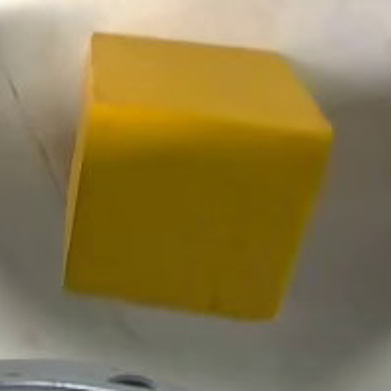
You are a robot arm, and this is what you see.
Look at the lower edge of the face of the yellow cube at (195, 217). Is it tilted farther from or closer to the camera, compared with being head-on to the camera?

Farther.

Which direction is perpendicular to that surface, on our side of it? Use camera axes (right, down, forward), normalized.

(0.10, 0.48, -0.87)

